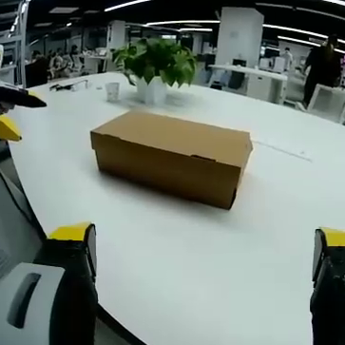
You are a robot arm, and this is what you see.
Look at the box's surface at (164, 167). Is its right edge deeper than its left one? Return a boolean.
false
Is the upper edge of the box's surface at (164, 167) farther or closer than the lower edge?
closer
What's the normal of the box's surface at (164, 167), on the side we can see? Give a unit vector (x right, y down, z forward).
x=-0.40, y=0.55, z=-0.73
